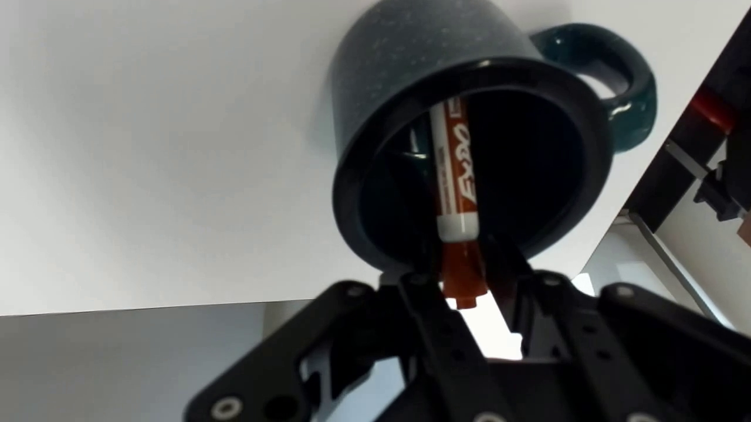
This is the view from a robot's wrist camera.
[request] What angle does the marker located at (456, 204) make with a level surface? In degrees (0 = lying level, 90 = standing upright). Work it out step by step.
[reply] Ends: upper (447, 99); lower (466, 309)
Axis, lower to upper (right, down, forward): x=-0.11, y=-0.99, z=-0.12
Up: x=0.11, y=0.69, z=-0.71
Result: 37°
